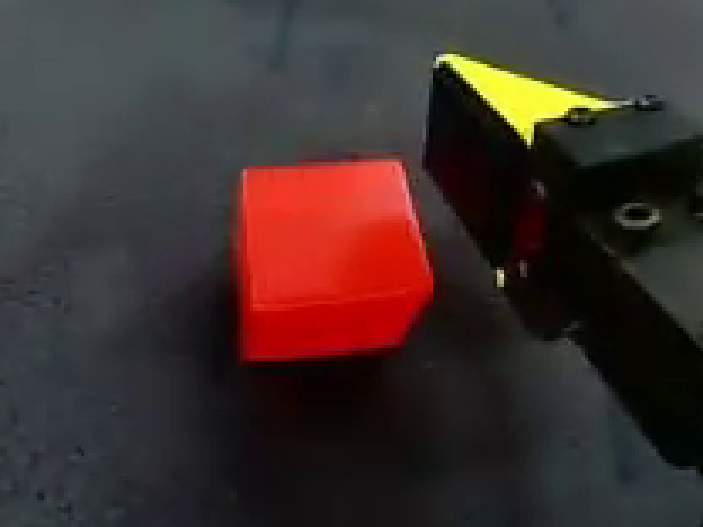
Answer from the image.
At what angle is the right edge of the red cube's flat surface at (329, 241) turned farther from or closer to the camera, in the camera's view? Farther by 6°.
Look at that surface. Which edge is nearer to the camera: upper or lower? Lower.
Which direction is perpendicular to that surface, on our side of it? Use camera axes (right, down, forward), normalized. [0.12, -0.47, -0.87]
